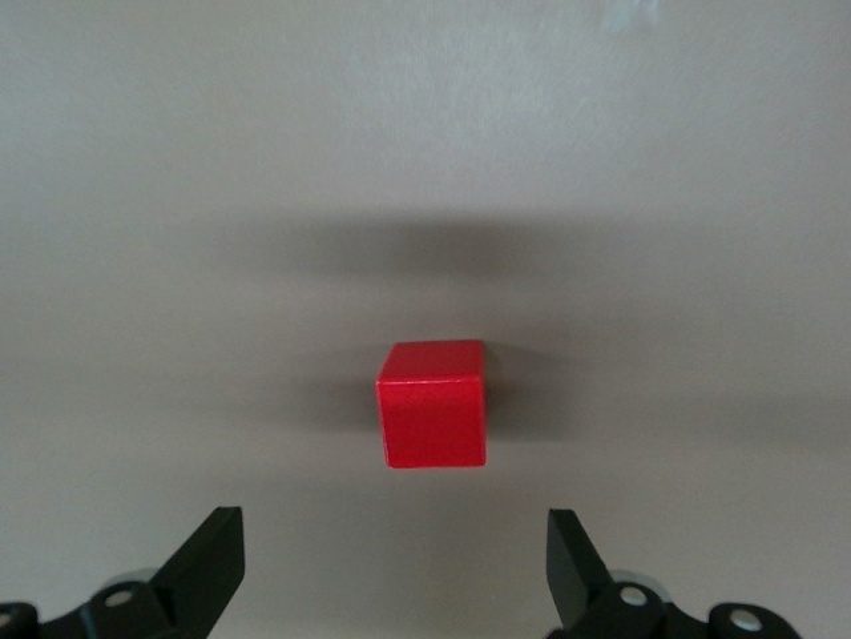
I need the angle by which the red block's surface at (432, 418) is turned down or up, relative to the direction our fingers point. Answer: down by 13 degrees
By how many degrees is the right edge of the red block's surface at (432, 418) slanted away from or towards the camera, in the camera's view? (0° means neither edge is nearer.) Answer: towards the camera by 5 degrees
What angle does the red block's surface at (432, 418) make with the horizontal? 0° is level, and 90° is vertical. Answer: 0 degrees
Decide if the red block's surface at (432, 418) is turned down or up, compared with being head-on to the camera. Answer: down
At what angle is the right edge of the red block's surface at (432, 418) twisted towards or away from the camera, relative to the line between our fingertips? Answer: towards the camera by 5 degrees
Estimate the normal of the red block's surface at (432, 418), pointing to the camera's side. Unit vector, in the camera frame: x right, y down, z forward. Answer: (-0.09, 0.30, -0.95)
